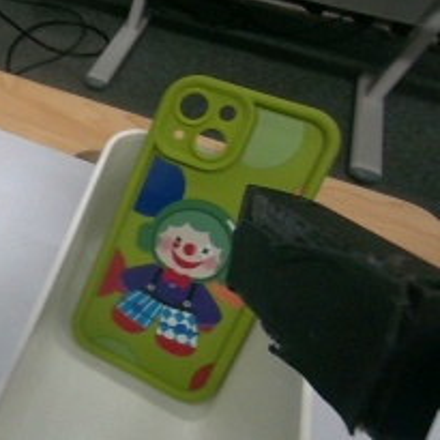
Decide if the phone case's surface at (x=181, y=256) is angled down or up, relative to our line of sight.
Down
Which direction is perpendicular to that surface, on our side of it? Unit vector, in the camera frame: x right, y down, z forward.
(0.05, 0.15, -0.99)
